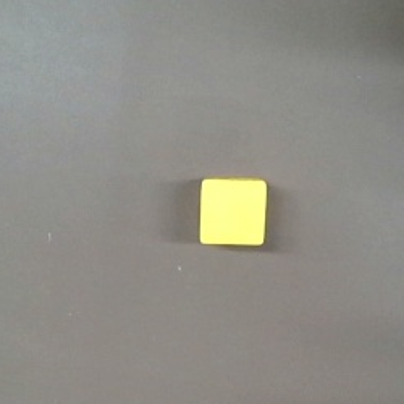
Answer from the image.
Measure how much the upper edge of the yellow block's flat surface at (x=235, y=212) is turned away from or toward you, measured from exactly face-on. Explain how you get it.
Normal (right, down, forward): [-0.01, 0.05, -1.00]
Result: toward by 4 degrees
